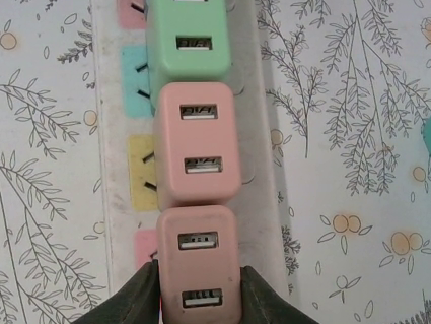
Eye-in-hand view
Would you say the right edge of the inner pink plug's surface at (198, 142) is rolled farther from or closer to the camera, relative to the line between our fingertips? Farther
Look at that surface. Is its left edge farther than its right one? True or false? False
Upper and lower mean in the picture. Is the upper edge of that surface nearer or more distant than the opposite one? More distant
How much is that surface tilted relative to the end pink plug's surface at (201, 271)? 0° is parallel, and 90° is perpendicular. 1°
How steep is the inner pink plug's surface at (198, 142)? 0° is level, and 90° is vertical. 2°
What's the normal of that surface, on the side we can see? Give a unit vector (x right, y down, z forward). (0.18, -0.24, -0.96)
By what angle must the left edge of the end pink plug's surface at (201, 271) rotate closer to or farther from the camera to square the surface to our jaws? Turn it farther from the camera by 8°
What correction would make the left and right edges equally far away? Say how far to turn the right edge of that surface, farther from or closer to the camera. Turn it closer to the camera by 7°
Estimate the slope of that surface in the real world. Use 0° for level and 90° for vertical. 2°
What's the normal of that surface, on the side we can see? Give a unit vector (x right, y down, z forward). (0.16, -0.24, -0.96)
